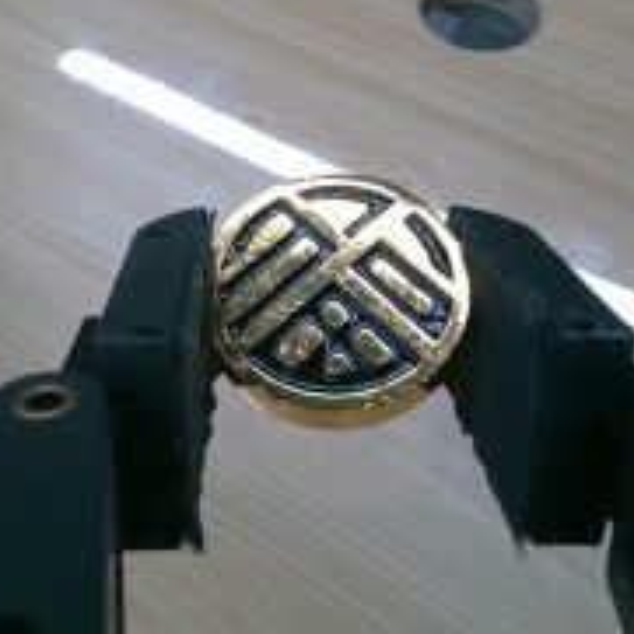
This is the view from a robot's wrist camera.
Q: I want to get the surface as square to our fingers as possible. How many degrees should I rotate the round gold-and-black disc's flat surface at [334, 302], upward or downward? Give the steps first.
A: Normal (right, down, forward): x=-0.05, y=-0.32, z=-0.95
Fingers: x=-0.07, y=-0.42, z=0.90
Result: Turn it 43° down.
